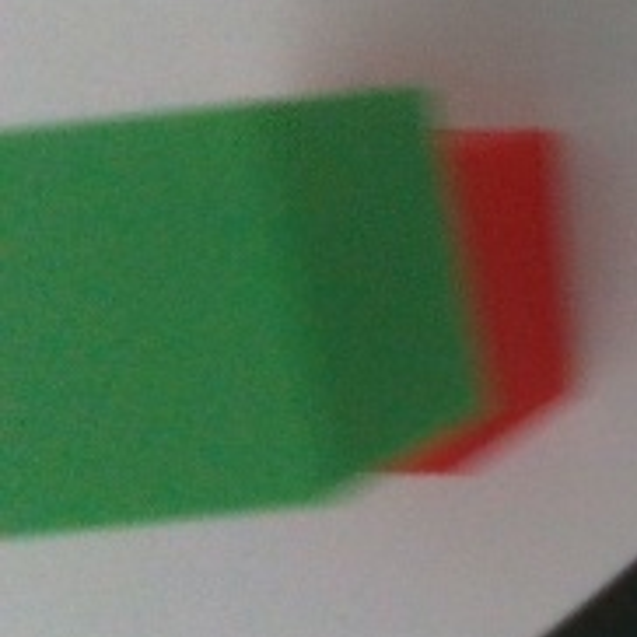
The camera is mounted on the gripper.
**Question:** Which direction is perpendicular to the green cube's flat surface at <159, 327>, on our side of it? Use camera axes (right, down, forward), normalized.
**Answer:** x=-0.44, y=0.17, z=-0.88

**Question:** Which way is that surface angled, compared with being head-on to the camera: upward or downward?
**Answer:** Downward.

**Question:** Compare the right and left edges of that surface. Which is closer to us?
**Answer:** The right edge.

